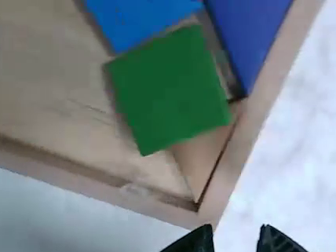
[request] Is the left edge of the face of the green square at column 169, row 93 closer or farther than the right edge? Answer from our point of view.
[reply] Farther.
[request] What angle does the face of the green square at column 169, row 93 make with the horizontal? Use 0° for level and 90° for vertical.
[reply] 4 deg.
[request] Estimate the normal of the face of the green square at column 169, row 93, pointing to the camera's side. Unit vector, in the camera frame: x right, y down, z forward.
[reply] [-0.27, 0.27, -0.92]
